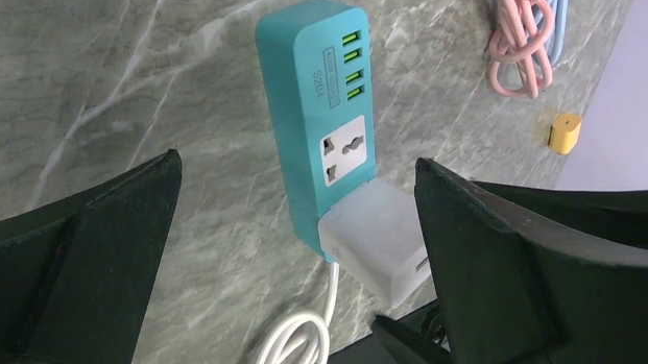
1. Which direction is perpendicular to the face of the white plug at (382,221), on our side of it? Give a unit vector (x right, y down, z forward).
(-0.07, -0.74, -0.67)
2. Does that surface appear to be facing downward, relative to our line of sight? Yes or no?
no
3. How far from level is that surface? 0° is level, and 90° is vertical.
88°
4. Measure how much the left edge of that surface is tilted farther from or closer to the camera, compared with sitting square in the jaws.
farther from the camera by 5°
